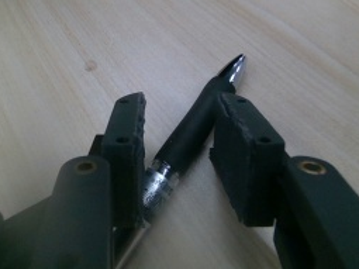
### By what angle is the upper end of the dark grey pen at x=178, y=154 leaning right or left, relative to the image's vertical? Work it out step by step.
Ends: upper x=238, y=52; lower x=113, y=265
Result: right by 30°

